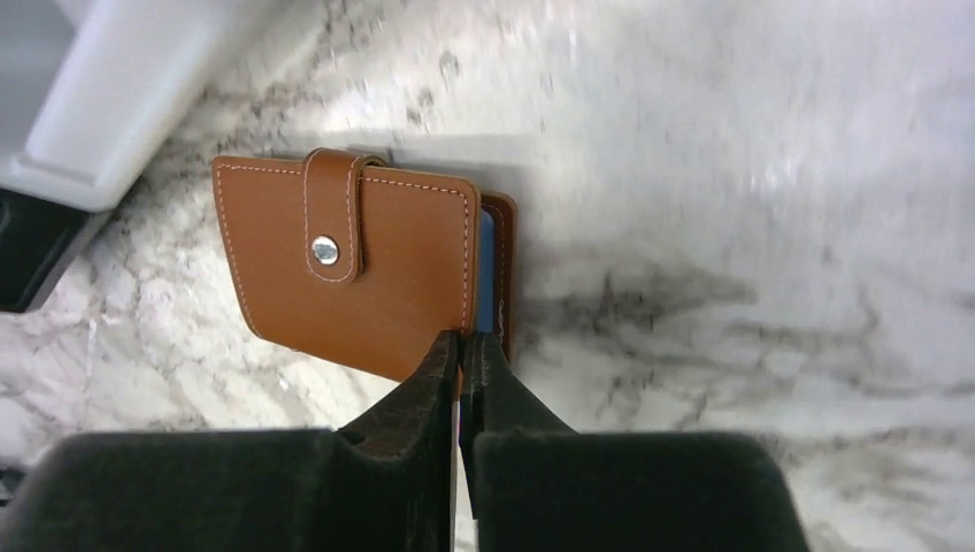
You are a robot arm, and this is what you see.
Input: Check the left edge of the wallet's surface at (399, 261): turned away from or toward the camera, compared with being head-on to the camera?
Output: away from the camera
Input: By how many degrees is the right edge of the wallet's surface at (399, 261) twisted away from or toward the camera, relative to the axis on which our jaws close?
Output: 24 deg toward the camera
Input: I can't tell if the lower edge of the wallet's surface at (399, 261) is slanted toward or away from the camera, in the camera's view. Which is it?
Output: away from the camera
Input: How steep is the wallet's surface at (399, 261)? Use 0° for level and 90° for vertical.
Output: 1 deg
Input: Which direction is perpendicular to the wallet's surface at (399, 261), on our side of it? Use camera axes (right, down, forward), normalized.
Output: [-0.41, 0.38, -0.83]
